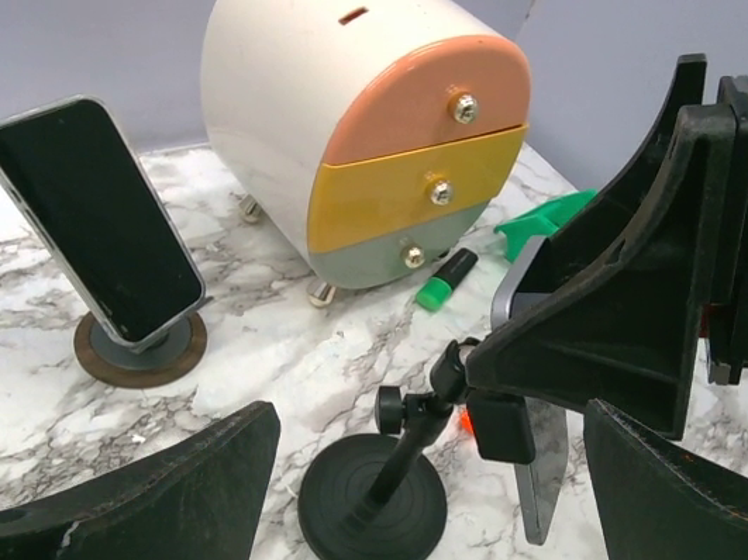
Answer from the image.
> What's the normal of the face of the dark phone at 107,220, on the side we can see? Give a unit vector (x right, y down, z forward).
[0.77, 0.08, -0.63]
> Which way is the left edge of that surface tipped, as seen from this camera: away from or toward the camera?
Toward.
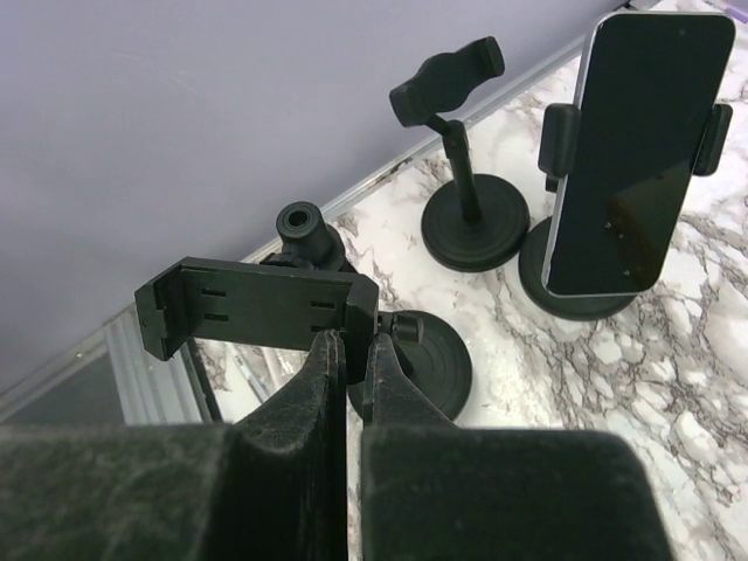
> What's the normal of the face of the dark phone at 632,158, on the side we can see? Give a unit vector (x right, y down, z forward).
[0.07, 0.46, -0.89]
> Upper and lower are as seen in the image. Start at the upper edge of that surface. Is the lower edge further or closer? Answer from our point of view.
Further.
